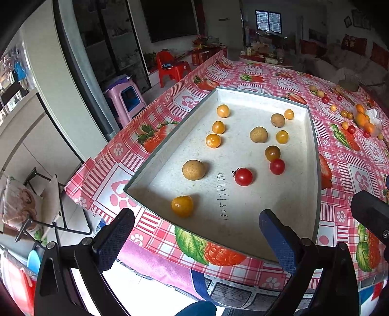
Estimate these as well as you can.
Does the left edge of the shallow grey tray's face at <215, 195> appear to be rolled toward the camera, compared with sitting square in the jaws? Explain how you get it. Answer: Normal (right, down, forward): (-0.14, -0.67, -0.73)
Line between the fingertips: (1.00, 0.01, 0.00)
Result: no
